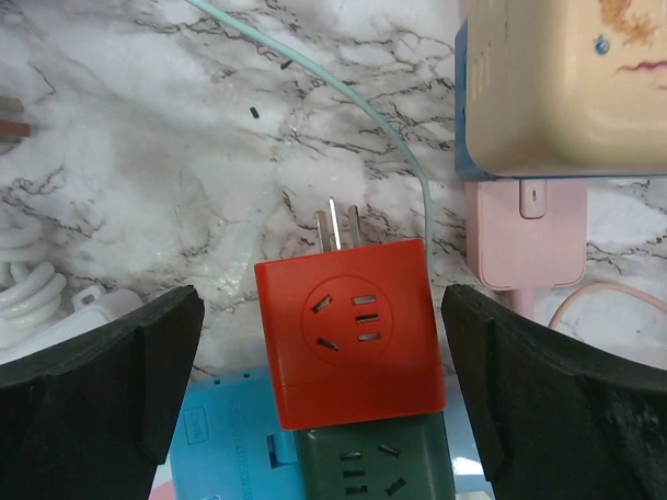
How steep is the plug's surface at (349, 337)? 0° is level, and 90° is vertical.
6 degrees
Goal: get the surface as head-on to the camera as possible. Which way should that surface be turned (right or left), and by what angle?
turn it right by 1 degree
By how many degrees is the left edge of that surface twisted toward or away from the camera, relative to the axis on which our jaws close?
away from the camera by 2 degrees
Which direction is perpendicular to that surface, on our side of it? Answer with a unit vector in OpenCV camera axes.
[-0.06, 0.05, -1.00]
